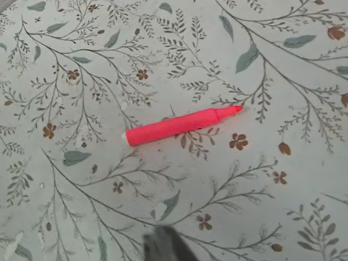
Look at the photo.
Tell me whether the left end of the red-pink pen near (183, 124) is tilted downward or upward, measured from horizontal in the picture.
Downward
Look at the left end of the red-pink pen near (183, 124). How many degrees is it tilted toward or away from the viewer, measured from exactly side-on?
2 degrees away from the viewer
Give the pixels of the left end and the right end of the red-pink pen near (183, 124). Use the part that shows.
(126, 139) and (243, 108)
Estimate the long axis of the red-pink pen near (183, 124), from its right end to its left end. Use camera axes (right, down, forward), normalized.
[-0.96, 0.27, 0.05]
